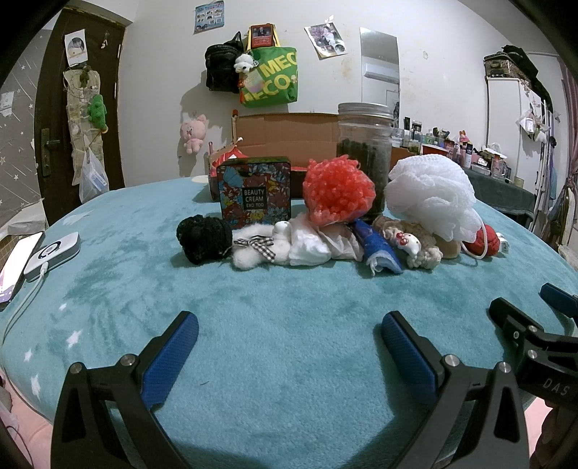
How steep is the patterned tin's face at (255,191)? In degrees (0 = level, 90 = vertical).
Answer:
89°
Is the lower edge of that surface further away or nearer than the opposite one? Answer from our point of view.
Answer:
Further away
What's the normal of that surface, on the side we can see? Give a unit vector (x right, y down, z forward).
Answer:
x=0.03, y=0.46, z=-0.89
